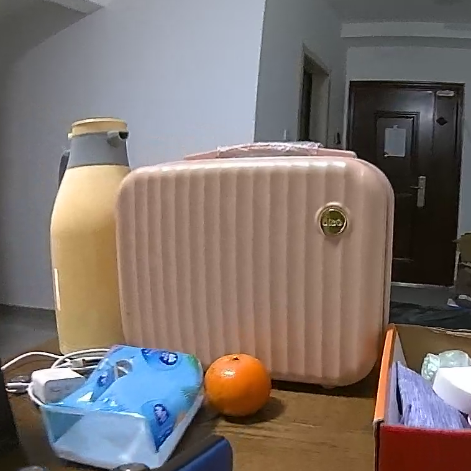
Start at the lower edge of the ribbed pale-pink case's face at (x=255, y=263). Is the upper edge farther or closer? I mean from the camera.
Closer.
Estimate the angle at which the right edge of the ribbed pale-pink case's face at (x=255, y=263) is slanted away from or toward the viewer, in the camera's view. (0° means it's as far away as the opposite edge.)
21 degrees toward the viewer.
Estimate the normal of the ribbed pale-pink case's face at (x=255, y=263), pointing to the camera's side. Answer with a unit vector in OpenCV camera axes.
[-0.39, 0.09, -0.92]
